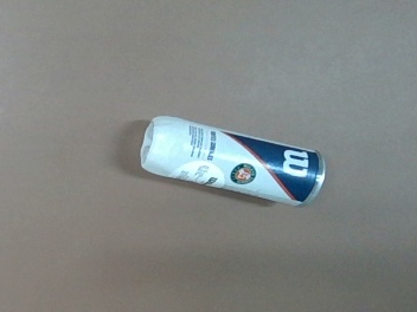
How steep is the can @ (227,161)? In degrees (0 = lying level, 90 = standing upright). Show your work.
Ends: left (143,139); right (321,185)
Axis, right to left (right, down, forward): x=-0.92, y=-0.26, z=-0.29
Up: x=0.30, y=0.06, z=-0.95
Result: 1°
